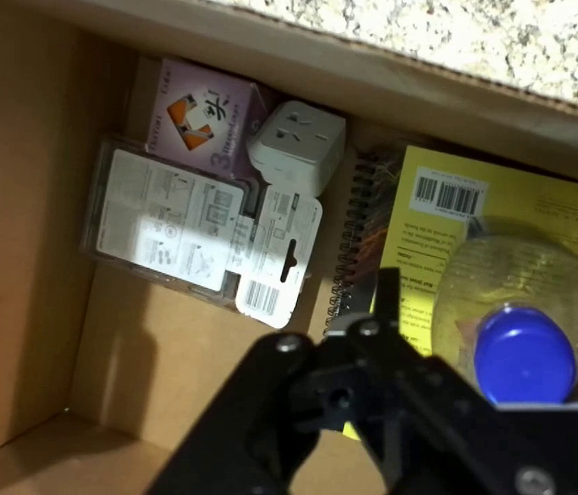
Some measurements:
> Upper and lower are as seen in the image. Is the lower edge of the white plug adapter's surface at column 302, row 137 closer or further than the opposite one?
closer
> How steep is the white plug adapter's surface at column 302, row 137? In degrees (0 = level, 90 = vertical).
42°
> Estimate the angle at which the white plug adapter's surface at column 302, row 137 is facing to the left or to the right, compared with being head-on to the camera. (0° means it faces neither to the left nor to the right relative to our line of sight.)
right by 3°
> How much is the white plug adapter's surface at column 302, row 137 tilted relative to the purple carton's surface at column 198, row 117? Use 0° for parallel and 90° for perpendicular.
39°
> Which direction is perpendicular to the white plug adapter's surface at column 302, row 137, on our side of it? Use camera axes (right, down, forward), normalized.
x=0.00, y=-0.51, z=-0.86
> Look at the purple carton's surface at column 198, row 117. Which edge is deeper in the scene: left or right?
left
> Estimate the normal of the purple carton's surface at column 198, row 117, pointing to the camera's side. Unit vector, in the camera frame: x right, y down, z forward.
x=-0.31, y=0.08, z=-0.95
